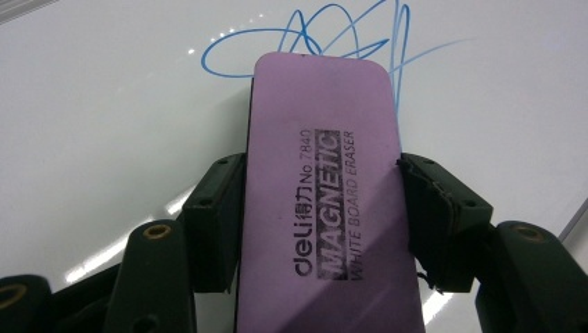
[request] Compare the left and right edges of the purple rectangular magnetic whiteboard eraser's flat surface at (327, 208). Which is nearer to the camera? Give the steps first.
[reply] Normal (right, down, forward): (0.10, -0.36, -0.93)
Result: left
